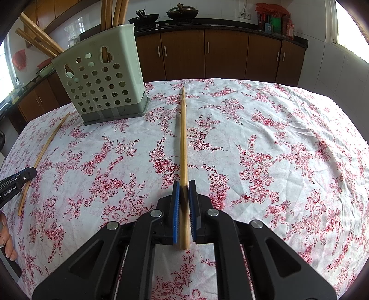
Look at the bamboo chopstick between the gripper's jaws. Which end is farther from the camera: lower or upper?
the upper end

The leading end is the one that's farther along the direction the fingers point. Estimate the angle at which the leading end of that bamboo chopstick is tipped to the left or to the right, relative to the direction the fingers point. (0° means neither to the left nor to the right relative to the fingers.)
to the left by 1°

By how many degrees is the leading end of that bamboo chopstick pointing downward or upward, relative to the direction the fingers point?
upward by 34°

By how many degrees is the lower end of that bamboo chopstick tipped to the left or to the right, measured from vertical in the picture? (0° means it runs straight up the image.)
to the right by 1°

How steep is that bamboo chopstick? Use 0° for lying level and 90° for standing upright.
0°

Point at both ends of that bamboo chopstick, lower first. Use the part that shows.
column 184, row 249 and column 183, row 86

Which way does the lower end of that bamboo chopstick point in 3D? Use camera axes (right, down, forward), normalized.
[0.01, 0.76, -0.65]

